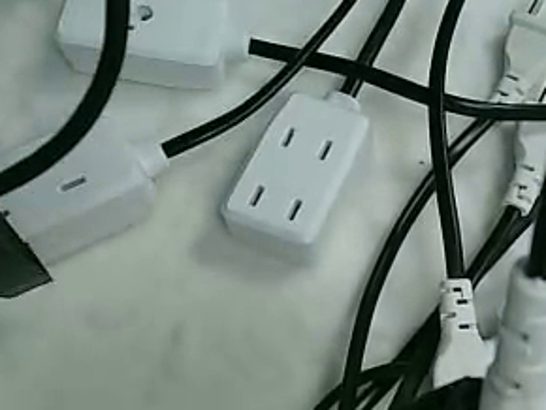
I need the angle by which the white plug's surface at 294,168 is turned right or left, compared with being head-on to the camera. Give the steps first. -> Normal (right, down, forward): x=-0.19, y=-0.49, z=-0.85
Result: 11 deg left
